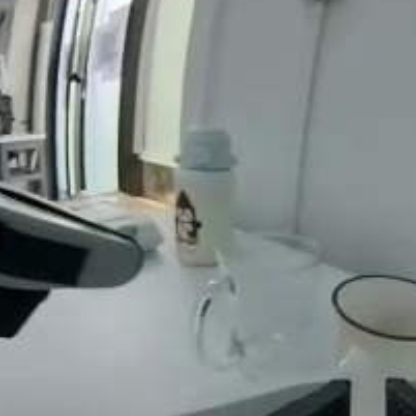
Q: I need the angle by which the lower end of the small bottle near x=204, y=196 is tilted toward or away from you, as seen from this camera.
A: away by 6°
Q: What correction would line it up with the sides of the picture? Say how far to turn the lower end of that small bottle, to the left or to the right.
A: turn it right by 2°
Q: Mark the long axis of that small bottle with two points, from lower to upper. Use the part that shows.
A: x=204, y=264 and x=208, y=127
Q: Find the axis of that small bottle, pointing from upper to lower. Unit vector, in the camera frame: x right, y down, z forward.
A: [-0.02, 0.99, 0.13]
